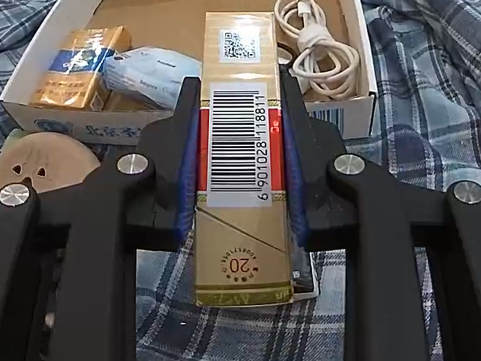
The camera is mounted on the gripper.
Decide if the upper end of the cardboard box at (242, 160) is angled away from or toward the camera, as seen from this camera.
away
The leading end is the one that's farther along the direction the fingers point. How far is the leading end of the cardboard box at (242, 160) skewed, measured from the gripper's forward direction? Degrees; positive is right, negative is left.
-2
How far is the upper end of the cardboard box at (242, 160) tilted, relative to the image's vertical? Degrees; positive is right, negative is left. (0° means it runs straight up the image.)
-2
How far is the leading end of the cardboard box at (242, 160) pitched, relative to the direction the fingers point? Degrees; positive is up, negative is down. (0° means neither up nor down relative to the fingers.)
31
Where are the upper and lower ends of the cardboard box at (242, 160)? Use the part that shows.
(237, 12) and (247, 306)
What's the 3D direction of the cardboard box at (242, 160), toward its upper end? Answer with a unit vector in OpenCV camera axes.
(-0.03, -0.96, 0.27)
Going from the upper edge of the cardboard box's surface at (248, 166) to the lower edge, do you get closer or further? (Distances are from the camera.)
closer
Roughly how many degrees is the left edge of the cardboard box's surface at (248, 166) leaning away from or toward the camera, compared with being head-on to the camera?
2 degrees toward
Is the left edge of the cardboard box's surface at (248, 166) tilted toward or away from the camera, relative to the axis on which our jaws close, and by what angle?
0 degrees
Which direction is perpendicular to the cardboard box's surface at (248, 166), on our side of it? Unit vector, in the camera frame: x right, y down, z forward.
(0.01, -0.28, -0.96)
